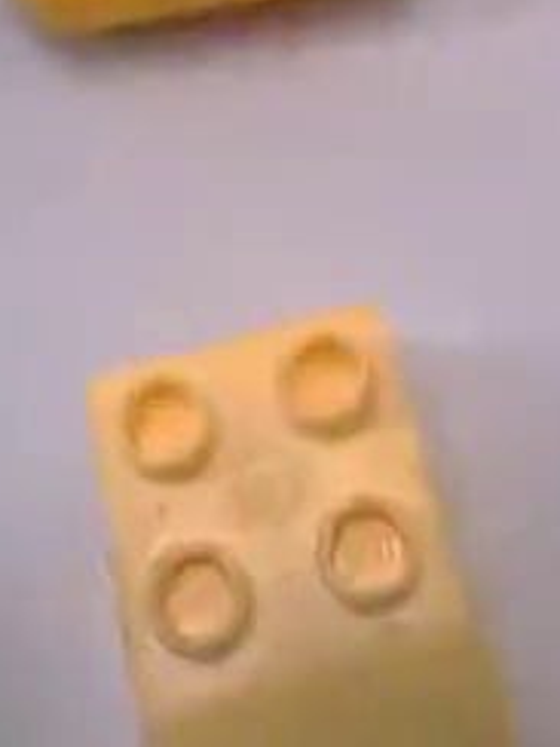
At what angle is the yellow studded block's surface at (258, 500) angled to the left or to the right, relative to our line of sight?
2° left.

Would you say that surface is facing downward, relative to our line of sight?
No.

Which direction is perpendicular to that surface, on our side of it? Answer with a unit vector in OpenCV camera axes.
[-0.01, -0.30, -0.95]

